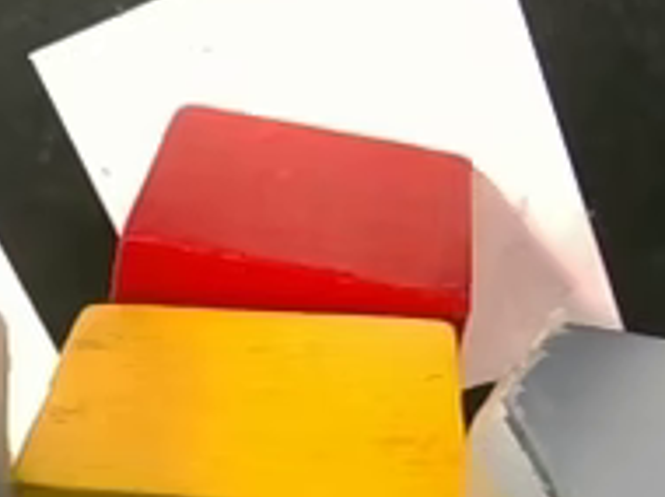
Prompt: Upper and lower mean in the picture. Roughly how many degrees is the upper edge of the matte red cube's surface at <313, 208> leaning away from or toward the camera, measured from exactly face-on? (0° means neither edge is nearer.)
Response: Away by 64°

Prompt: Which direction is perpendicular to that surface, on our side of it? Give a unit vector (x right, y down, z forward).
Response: [0.19, -0.87, -0.45]

